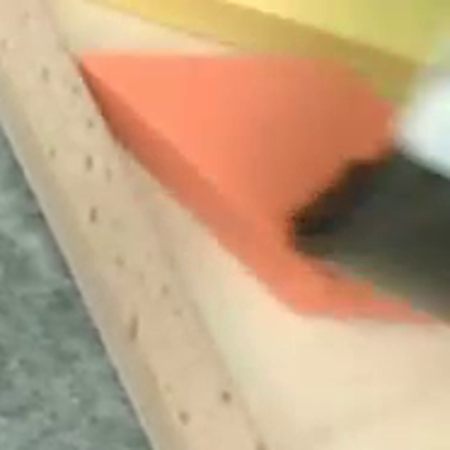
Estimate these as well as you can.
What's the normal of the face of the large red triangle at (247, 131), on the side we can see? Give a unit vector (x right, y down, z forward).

[0.36, -0.50, -0.79]

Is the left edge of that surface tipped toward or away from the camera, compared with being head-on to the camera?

toward the camera

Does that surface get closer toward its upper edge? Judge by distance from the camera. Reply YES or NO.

NO

